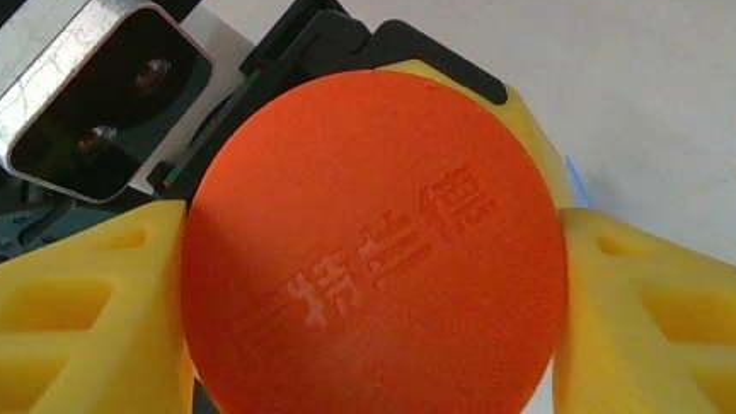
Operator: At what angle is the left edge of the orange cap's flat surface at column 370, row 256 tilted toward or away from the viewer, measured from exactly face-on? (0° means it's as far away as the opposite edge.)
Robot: 2° away
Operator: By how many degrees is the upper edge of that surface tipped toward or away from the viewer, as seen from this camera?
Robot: 3° away
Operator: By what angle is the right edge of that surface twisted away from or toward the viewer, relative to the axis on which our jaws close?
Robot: 2° toward
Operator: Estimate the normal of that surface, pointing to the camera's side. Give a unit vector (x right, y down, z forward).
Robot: x=-0.04, y=-0.12, z=-0.99
